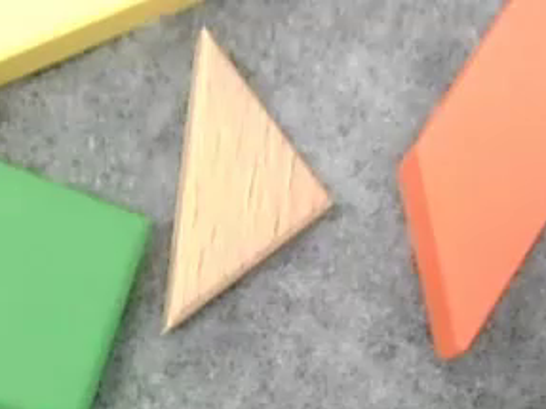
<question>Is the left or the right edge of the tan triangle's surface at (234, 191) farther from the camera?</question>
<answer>right</answer>
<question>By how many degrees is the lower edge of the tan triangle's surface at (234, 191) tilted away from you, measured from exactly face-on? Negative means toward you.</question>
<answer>-22</answer>
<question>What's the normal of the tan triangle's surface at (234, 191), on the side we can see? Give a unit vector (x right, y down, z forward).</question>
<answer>x=0.24, y=-0.36, z=-0.90</answer>
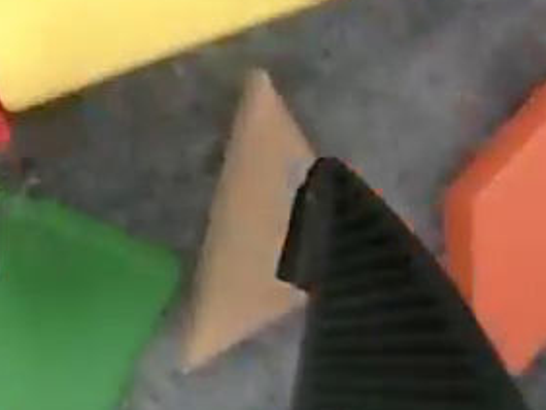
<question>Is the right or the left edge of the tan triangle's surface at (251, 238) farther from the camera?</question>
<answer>right</answer>
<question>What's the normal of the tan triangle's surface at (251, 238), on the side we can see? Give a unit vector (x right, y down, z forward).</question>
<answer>x=0.24, y=0.26, z=-0.94</answer>
